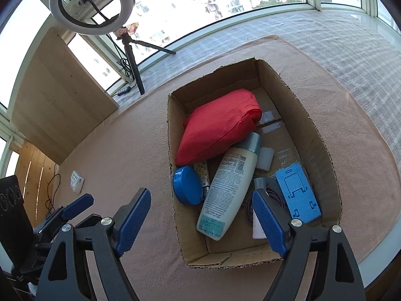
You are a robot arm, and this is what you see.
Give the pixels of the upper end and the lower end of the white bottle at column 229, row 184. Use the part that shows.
column 250, row 130 and column 206, row 236
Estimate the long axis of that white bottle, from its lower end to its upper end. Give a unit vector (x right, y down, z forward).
(0.41, -0.87, 0.26)
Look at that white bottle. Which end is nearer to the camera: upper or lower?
Lower.
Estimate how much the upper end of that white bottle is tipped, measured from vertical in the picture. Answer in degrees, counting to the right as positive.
23
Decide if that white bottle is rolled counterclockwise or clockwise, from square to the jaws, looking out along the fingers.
CW.
